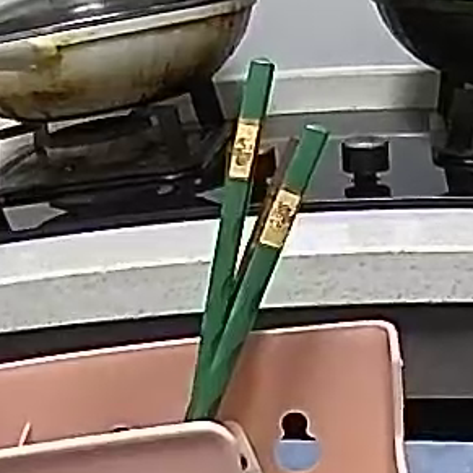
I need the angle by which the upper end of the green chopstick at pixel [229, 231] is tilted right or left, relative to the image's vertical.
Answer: Right by 10 deg.
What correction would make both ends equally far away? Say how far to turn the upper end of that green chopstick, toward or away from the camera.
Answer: Turn it away from the camera by 1 deg.
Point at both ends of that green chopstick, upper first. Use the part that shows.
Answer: [261, 58] and [200, 406]
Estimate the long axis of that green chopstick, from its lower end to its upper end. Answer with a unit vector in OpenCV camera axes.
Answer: [0.16, -0.99, -0.01]
